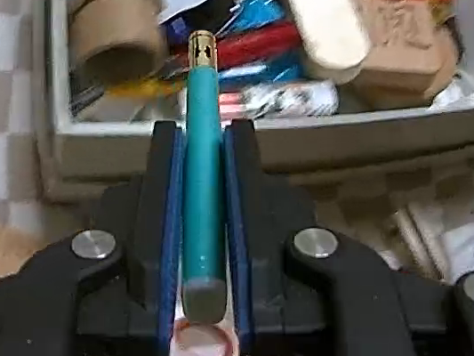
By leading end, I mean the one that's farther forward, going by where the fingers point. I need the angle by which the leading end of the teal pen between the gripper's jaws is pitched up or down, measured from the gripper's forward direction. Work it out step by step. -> Ends: upper x=204, y=31; lower x=201, y=323
Axis, lower to upper (right, down, forward): x=-0.04, y=-0.70, z=0.71
Fingers: x=-0.07, y=-0.56, z=0.83
Result: Up by 10 deg
